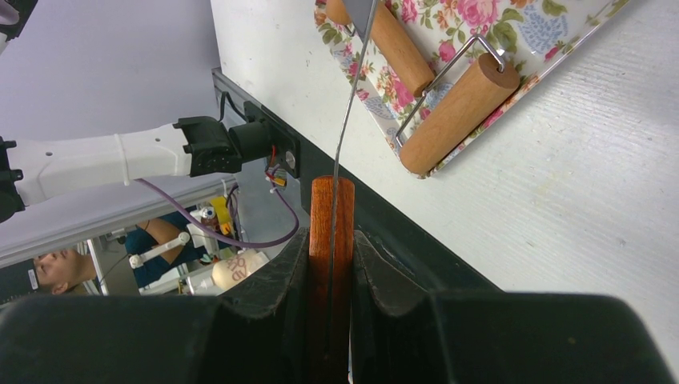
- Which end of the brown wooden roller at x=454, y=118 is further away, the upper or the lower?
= lower
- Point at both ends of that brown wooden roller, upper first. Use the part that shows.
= x=506, y=61 and x=408, y=169
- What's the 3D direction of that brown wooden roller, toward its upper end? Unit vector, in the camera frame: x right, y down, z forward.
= [0.31, -0.46, -0.84]
